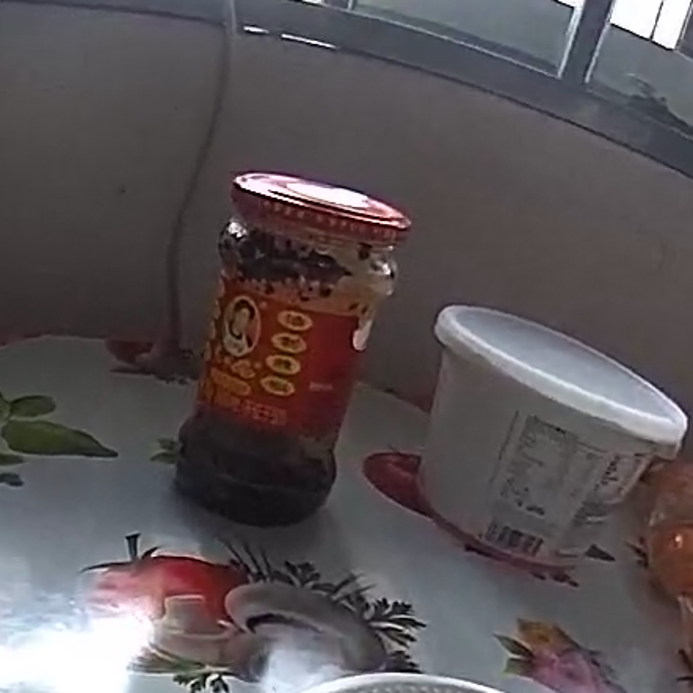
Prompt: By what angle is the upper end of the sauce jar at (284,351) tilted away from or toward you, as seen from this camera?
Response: 18 deg toward me.

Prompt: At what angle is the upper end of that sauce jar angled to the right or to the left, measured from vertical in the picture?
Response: 12 deg to the right.

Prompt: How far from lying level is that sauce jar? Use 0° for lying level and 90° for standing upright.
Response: 87 deg.

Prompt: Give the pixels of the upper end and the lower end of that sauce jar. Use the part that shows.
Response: (319,181) and (249,524)

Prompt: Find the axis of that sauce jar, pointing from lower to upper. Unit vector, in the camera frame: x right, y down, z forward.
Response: x=0.23, y=-0.93, z=-0.27

